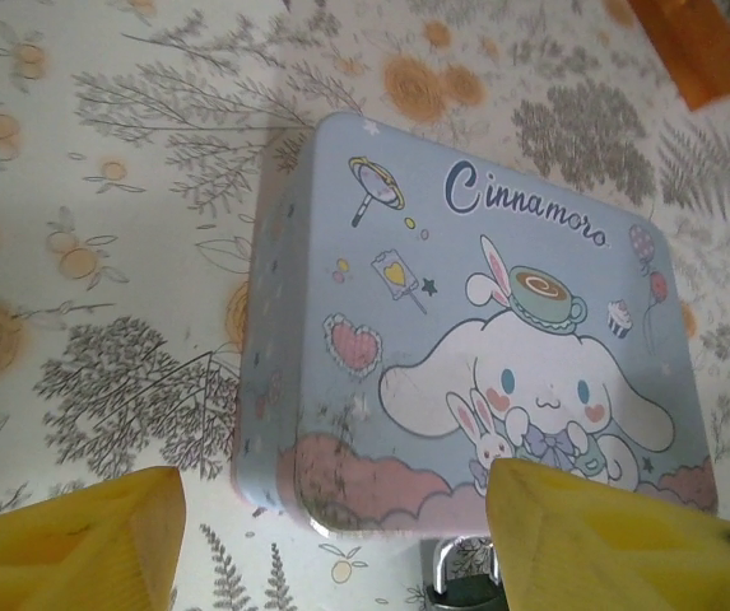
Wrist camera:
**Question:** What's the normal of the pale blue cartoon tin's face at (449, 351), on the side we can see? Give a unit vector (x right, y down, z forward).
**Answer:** x=0.48, y=-0.27, z=-0.84

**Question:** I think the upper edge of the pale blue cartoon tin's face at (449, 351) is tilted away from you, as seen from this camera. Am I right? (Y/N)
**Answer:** Y

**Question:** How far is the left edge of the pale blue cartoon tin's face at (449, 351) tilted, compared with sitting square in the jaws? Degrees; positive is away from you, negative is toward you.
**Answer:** -25

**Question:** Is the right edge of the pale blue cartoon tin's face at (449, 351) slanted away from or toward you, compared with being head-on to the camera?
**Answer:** Away.

